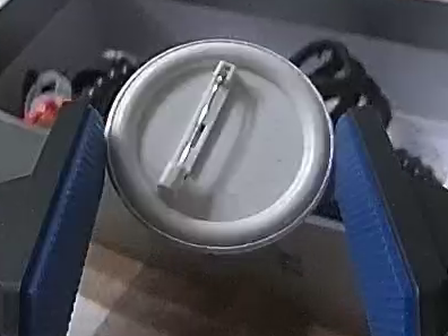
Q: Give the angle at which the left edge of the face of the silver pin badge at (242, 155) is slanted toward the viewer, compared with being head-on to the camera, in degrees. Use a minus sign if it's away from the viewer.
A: 2
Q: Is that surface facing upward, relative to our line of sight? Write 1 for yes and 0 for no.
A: 1
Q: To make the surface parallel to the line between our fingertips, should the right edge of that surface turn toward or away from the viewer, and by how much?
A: 0°
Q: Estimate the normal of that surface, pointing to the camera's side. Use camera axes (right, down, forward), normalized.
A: x=0.01, y=-0.26, z=-0.97
